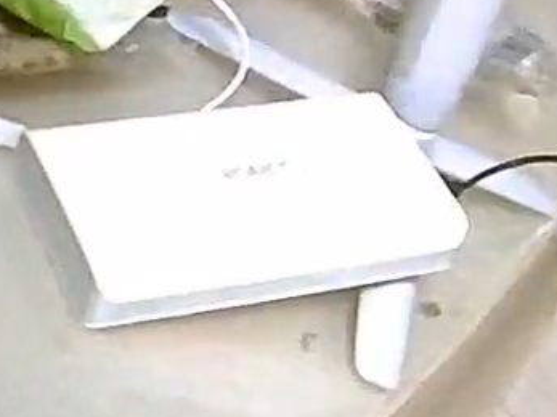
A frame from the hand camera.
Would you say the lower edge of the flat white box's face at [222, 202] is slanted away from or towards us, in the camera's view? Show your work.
Normal (right, down, forward): [0.31, -0.69, -0.66]
Result: towards
